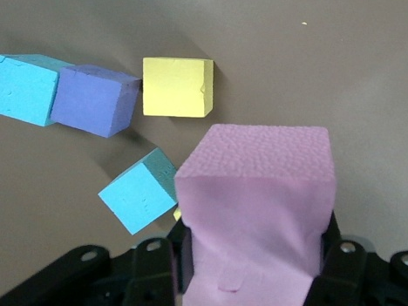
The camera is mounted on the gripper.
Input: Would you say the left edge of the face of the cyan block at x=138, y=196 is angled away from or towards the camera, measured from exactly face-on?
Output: away
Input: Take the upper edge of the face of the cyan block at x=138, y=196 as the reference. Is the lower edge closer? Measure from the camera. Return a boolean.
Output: false
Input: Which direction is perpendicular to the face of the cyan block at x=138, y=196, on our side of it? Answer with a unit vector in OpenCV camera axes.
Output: (-0.17, 0.28, -0.95)
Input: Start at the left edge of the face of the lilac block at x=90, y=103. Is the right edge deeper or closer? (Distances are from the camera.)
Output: closer
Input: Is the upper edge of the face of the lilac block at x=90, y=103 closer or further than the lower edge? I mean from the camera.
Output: closer
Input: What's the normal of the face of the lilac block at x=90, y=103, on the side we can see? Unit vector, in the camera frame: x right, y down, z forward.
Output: (-0.17, 0.28, -0.95)
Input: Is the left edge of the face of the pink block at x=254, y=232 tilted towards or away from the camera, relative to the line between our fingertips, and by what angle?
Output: away by 2°
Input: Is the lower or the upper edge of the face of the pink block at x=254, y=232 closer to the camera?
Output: upper
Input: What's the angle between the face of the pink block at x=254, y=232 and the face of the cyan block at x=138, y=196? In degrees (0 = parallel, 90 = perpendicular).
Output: 8°
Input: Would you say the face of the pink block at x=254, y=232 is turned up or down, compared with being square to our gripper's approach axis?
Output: down
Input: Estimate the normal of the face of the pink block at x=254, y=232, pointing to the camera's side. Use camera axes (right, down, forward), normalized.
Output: (-0.25, 0.39, -0.89)
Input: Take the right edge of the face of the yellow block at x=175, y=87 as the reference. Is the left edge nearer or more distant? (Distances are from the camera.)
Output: more distant
